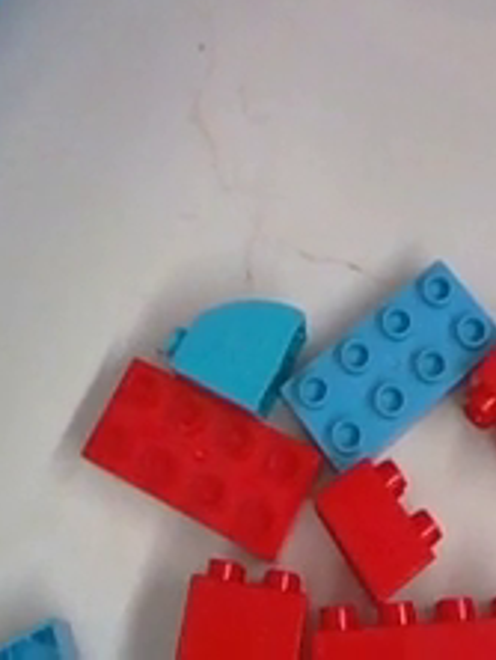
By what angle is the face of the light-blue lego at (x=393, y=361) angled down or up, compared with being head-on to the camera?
11° up
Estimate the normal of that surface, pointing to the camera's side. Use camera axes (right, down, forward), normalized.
[-0.06, -0.22, -0.97]
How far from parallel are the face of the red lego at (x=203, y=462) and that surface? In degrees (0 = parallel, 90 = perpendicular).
0°
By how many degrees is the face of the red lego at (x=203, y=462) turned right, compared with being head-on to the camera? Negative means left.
-5
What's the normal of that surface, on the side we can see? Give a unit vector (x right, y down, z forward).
[-0.06, -0.22, -0.97]
